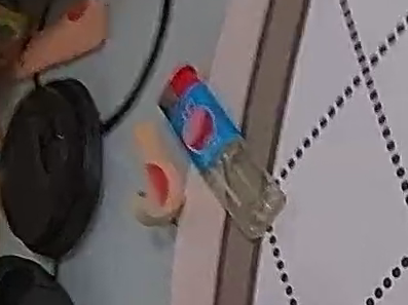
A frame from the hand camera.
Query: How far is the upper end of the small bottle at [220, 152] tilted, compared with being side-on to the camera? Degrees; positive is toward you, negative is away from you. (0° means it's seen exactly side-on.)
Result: -27
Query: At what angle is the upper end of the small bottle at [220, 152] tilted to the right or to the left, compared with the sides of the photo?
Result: Left by 33 degrees.
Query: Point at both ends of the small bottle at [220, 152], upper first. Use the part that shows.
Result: [171, 73] and [272, 229]
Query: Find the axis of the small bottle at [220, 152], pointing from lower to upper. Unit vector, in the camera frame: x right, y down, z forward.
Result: x=-0.49, y=-0.74, z=0.46
